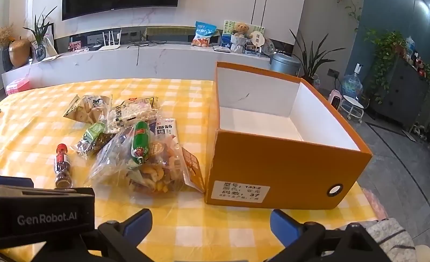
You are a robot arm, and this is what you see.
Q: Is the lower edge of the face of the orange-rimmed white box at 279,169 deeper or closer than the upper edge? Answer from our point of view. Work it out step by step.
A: Normal (right, down, forward): x=0.00, y=0.53, z=-0.85
Result: Deeper
